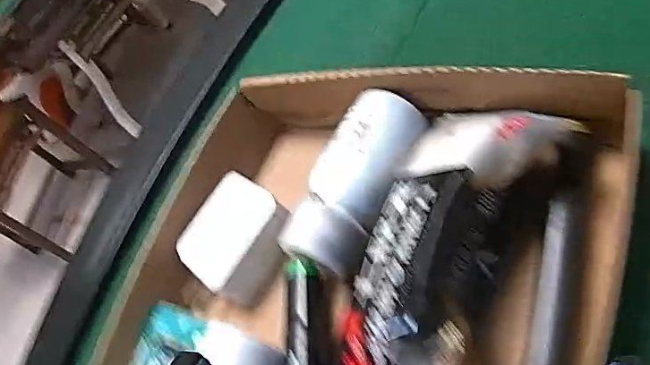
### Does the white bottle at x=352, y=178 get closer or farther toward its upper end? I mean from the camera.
Farther.

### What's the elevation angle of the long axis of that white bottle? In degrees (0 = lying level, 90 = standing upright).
4 deg.

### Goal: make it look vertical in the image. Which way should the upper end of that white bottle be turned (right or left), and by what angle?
Turn it left by 26 deg.

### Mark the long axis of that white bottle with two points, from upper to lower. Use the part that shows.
x=394, y=93 and x=311, y=264

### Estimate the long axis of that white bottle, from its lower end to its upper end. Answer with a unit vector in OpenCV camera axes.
(0.43, -0.87, 0.24)

